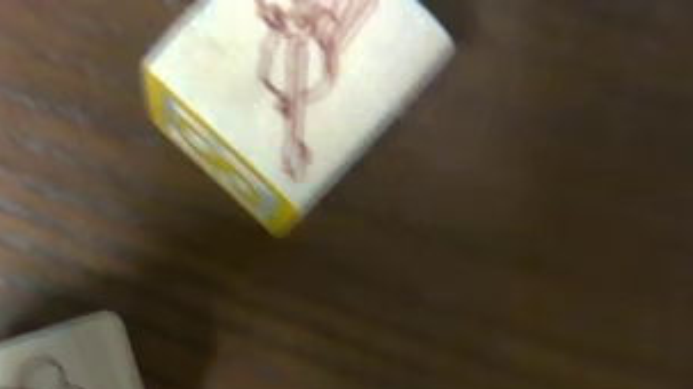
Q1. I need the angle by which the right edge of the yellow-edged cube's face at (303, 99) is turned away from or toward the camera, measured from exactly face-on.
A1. Away from the camera by 8°

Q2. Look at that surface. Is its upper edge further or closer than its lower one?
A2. Further

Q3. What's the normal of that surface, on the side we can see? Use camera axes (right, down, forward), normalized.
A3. x=0.19, y=-0.11, z=-0.97

